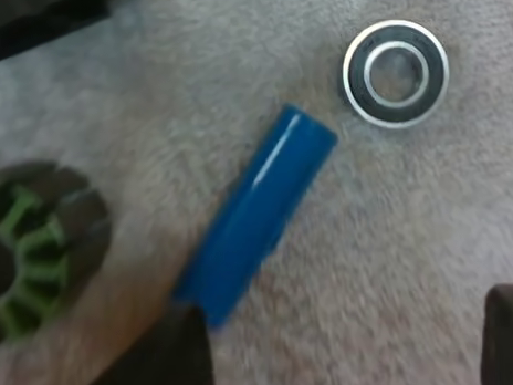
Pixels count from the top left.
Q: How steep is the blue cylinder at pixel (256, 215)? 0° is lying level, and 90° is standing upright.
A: 1°.
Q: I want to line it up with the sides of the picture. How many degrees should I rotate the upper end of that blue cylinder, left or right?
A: Turn it left by 32°.
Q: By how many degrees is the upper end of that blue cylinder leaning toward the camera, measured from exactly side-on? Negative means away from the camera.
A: 9
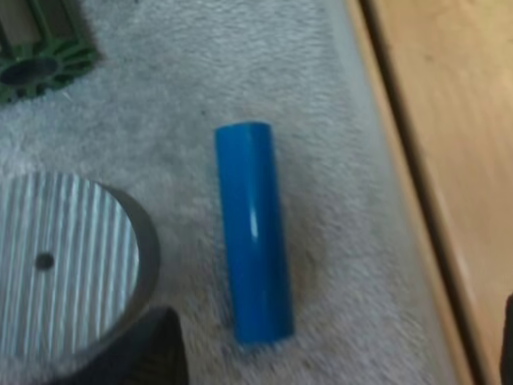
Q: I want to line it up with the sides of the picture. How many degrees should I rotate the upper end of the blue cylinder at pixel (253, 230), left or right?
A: Turn it right by 8°.
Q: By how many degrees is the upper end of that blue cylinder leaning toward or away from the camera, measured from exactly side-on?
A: Away from the camera by 4°.
